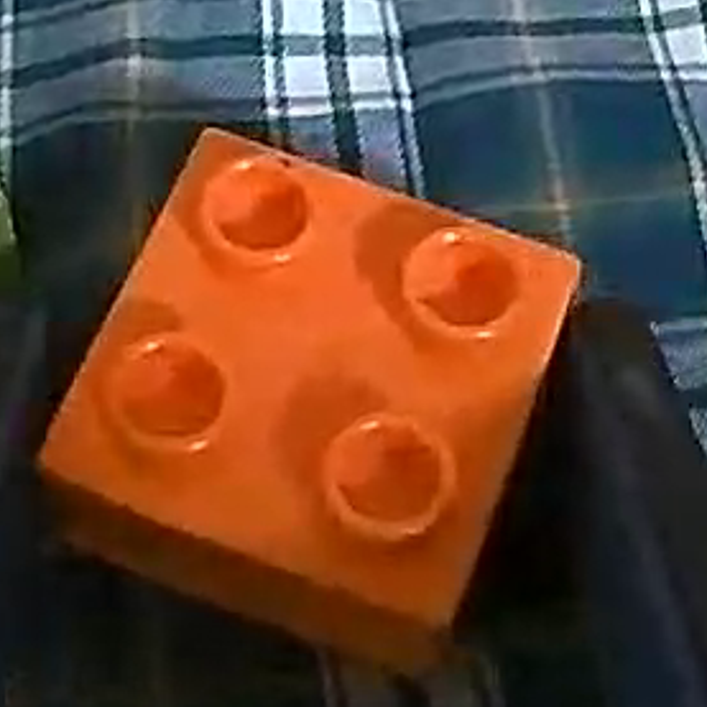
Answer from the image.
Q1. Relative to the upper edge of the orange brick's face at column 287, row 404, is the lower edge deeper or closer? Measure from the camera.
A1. Closer.

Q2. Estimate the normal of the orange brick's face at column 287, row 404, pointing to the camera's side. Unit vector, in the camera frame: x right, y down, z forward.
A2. [0.05, -0.25, -0.97]

